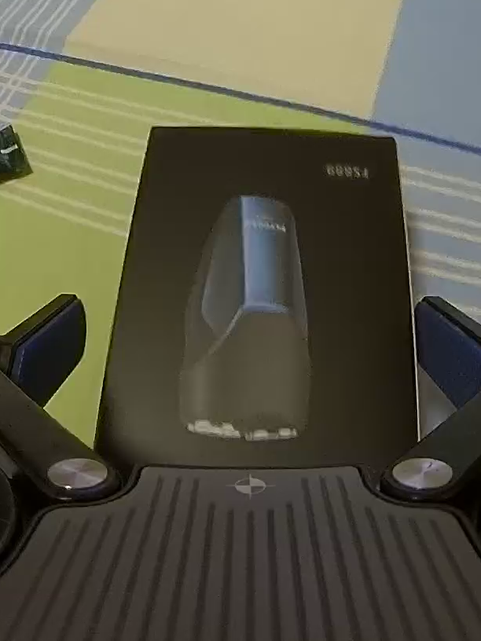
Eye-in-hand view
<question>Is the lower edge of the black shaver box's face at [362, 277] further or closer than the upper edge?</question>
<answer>Closer.</answer>
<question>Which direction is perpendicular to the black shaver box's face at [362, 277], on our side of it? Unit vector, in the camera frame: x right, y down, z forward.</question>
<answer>[-0.02, -0.43, -0.90]</answer>
